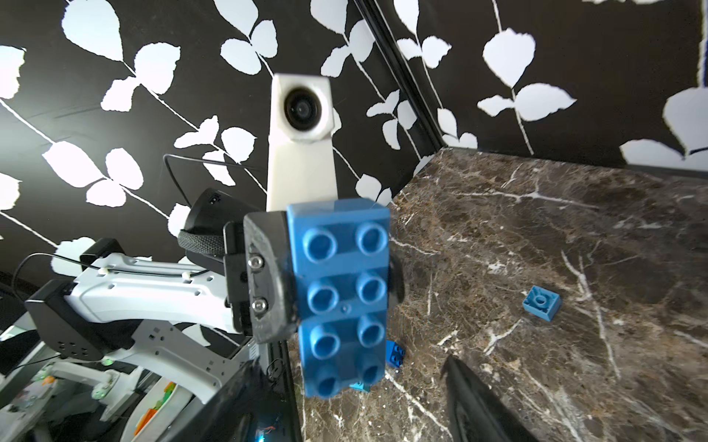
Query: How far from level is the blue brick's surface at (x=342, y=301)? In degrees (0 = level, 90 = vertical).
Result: 81 degrees
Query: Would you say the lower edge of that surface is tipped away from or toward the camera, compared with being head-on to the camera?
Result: away from the camera
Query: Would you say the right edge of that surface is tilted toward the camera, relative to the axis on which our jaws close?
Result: no
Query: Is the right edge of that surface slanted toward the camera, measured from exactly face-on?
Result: no
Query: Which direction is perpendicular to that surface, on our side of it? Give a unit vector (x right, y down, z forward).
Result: x=0.26, y=0.23, z=-0.94
